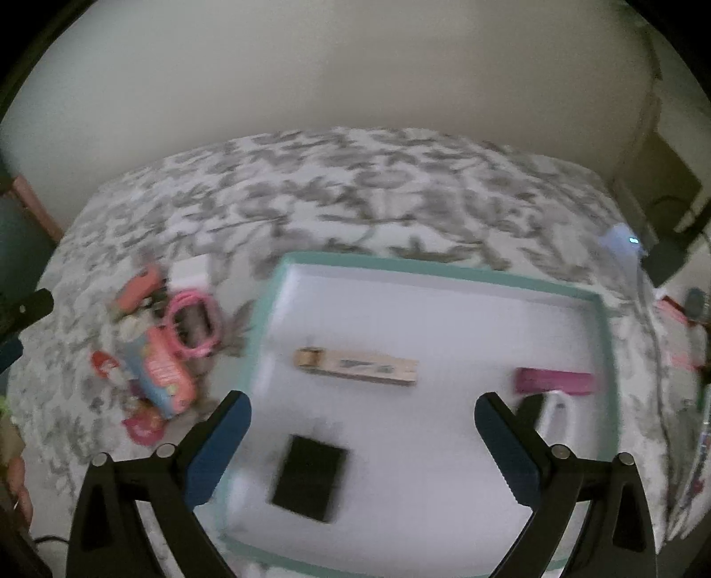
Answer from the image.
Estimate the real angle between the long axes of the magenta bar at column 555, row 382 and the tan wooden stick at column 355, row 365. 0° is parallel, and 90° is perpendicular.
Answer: 3 degrees
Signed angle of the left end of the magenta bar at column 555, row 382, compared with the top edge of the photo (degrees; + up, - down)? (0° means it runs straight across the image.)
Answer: 3
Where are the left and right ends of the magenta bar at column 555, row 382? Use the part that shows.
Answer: column 513, row 379 and column 595, row 384
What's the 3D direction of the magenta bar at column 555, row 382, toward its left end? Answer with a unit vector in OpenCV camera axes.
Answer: [-0.98, -0.12, 0.14]
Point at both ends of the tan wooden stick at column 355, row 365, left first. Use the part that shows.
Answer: column 293, row 357 and column 417, row 372
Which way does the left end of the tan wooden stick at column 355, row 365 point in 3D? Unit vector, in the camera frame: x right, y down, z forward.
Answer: [-0.98, -0.08, 0.18]
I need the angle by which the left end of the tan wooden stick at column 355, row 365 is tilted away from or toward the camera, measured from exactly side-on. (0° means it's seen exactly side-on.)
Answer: away by 9 degrees
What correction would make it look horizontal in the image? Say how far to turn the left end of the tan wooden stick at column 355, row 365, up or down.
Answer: turn it down by 7 degrees
